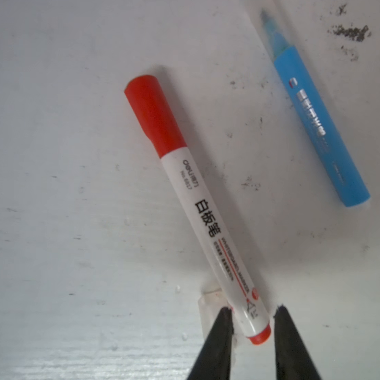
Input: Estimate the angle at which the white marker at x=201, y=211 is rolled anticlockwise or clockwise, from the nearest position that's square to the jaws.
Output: 28 deg anticlockwise.
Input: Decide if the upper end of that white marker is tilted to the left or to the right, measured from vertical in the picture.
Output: Left.
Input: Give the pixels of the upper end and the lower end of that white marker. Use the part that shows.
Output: x=136, y=77 and x=265, y=342
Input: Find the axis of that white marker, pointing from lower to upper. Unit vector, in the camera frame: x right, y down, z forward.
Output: [-0.45, -0.89, 0.06]
